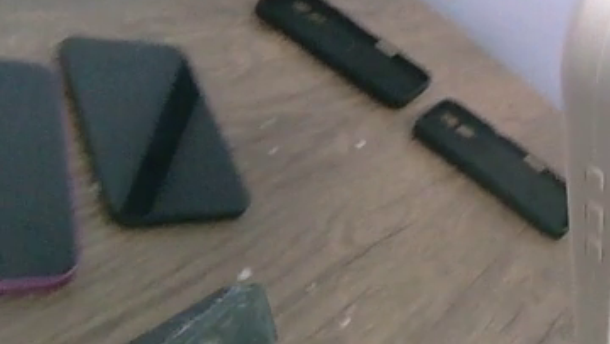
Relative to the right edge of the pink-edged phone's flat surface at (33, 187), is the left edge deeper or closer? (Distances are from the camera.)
closer
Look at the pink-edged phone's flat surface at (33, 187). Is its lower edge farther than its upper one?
no
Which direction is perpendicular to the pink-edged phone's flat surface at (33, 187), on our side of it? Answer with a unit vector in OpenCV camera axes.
(0.37, -0.69, -0.62)
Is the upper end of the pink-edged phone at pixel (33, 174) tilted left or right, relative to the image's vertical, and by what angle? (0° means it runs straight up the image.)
left by 4°
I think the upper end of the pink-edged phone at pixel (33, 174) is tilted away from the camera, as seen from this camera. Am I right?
yes
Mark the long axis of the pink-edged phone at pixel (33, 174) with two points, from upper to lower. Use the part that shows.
(24, 61) and (42, 289)
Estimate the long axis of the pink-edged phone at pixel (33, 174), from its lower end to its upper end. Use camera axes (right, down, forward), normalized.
(-0.30, -0.72, 0.63)
